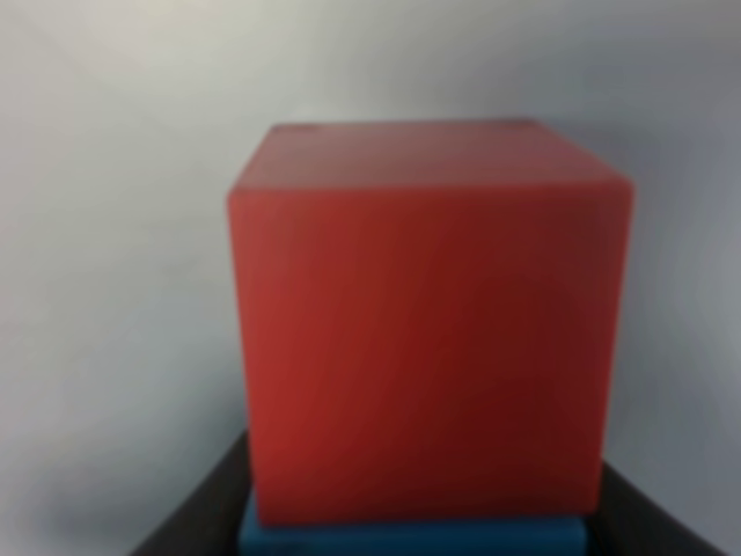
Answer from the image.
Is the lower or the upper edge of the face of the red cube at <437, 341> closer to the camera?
Upper.
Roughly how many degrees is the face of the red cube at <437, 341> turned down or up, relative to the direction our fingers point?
Down by 2°.
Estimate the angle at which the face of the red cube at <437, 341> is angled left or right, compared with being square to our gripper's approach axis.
Right by 2°.
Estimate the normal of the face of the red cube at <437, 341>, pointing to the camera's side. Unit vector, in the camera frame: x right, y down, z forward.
[0.05, 0.40, -0.91]
